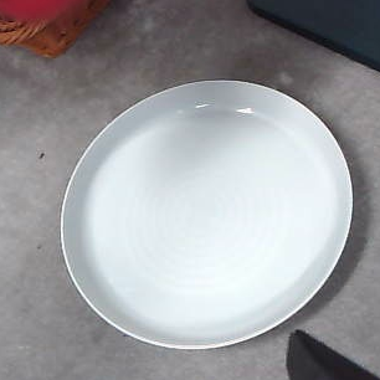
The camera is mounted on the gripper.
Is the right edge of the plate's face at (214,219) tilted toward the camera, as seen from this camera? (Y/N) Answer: Y
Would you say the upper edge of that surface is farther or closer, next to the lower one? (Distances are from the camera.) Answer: Farther.
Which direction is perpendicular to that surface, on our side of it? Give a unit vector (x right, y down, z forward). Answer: x=-0.23, y=-0.43, z=-0.87
